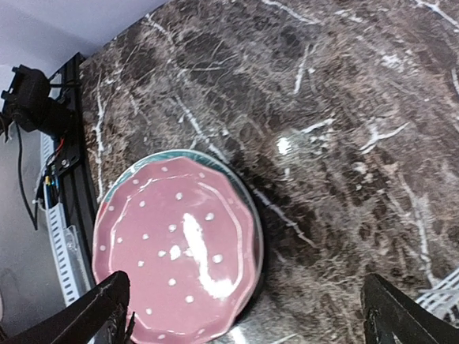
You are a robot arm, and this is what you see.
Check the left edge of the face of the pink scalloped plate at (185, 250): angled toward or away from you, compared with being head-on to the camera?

Away from me.

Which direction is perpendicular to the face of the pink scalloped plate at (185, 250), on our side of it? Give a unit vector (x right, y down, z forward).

[-0.44, -0.29, -0.85]

